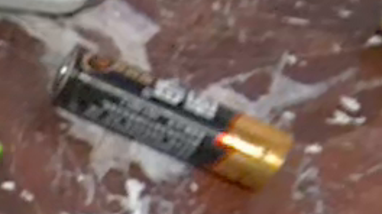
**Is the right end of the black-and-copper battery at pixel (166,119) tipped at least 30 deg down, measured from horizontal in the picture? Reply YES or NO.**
NO

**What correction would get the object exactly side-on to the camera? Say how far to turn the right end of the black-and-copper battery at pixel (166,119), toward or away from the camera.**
Turn it toward the camera by 11 deg.

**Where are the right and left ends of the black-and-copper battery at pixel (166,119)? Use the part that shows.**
(284,165) and (54,75)

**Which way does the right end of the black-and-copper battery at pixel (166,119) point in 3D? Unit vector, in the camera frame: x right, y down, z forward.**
[0.89, 0.41, 0.20]

